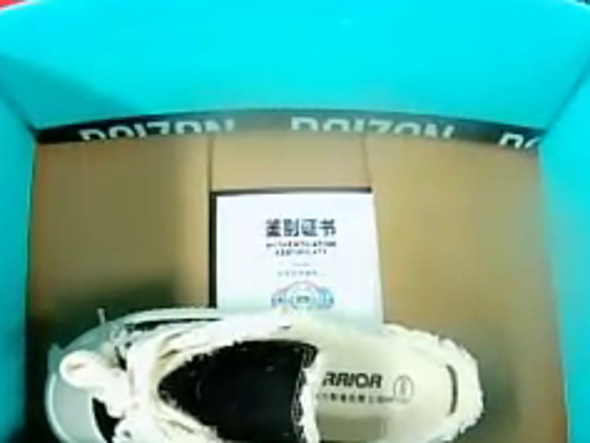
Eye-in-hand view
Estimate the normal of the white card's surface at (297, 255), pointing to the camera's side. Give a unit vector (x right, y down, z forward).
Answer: x=0.01, y=-0.33, z=-0.94
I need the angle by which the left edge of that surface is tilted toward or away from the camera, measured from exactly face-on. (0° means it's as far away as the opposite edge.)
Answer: toward the camera by 1 degree
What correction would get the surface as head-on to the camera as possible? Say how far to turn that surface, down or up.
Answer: turn it down by 16 degrees
